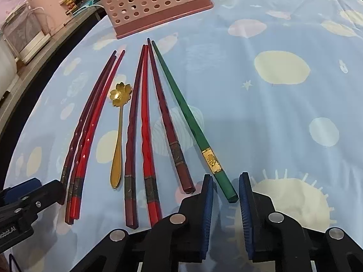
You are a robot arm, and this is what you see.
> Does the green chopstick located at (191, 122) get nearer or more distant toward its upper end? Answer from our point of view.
More distant.
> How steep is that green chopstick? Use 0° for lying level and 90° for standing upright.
0 degrees.
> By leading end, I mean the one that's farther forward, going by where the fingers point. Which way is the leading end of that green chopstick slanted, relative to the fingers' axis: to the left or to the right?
Left.
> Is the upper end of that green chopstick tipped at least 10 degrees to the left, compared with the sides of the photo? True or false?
True.
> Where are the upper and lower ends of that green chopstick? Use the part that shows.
(152, 40) and (234, 202)
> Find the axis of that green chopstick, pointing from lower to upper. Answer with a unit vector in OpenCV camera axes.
(-0.32, -0.72, 0.61)
